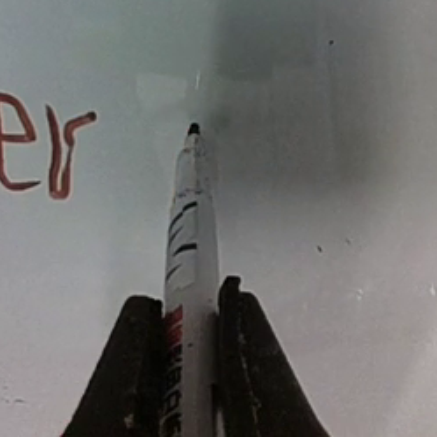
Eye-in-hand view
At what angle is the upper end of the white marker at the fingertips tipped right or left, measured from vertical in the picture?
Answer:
1 deg right.
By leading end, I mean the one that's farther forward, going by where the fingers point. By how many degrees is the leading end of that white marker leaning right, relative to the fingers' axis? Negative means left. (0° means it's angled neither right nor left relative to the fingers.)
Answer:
1
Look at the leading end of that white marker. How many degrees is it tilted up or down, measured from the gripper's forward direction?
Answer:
18 deg down.
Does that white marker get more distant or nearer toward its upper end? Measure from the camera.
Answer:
More distant.
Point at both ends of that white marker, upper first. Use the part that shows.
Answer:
(193,123) and (189,436)
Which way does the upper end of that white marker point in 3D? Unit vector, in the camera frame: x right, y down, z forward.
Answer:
[-0.03, -0.46, 0.89]
